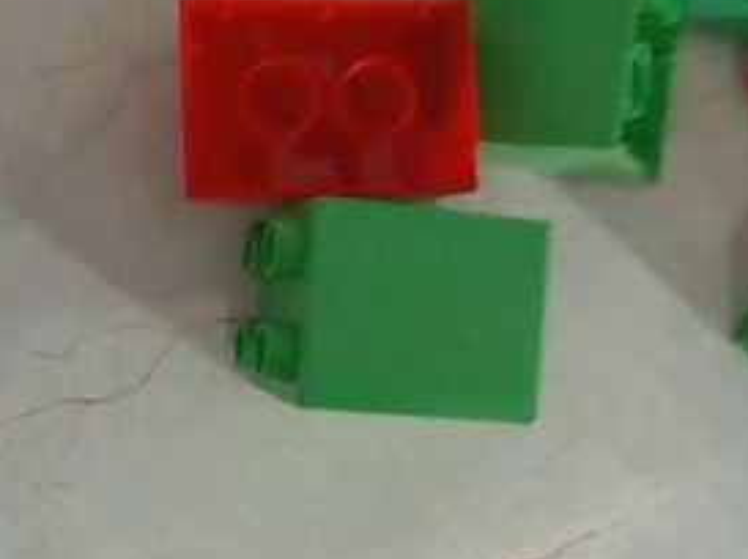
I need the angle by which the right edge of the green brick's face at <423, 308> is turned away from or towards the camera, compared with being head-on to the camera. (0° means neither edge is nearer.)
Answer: 20 deg away
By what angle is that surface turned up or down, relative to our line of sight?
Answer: 1 deg down
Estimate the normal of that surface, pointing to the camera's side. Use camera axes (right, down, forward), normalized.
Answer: x=0.31, y=0.00, z=-0.95
